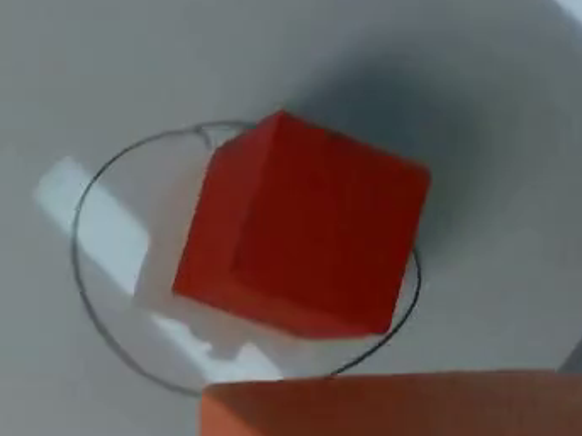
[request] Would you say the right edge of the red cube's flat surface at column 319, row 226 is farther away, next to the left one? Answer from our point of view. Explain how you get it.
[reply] Normal (right, down, forward): x=0.38, y=-0.14, z=-0.92
Result: yes
